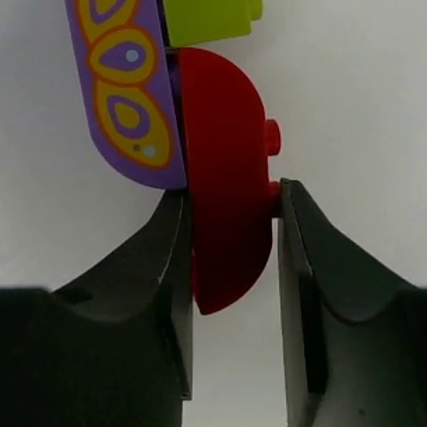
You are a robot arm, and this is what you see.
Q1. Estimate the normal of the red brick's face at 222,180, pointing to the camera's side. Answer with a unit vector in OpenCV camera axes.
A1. [0.17, 0.33, -0.93]

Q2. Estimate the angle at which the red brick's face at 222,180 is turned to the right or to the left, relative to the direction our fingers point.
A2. Right by 16 degrees.

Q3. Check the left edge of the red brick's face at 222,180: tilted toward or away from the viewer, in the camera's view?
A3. Toward.

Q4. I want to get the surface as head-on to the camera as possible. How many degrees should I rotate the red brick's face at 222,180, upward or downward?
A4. Turn it up by 16 degrees.

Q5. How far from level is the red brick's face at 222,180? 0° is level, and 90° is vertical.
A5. 7 degrees.

